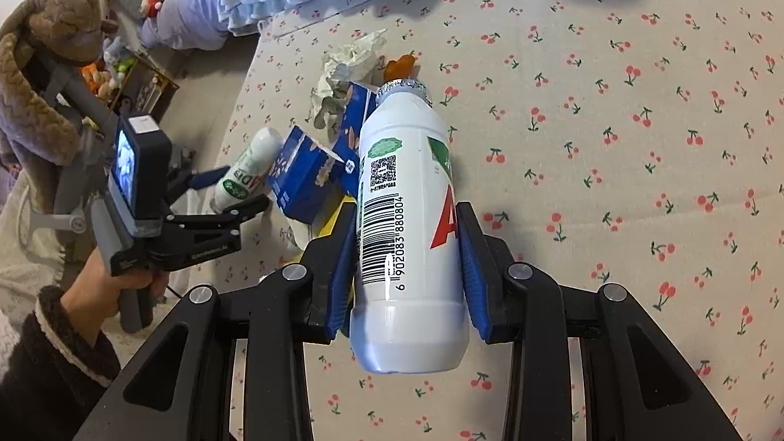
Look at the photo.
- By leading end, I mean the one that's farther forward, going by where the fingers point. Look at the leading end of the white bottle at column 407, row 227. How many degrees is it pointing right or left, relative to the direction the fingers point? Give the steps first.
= Ends: upper column 401, row 79; lower column 414, row 373
Axis, lower to upper (right, down, forward): x=-0.01, y=-0.92, z=0.39
Fingers: x=0.04, y=-0.51, z=0.86
Result: 3 degrees left.
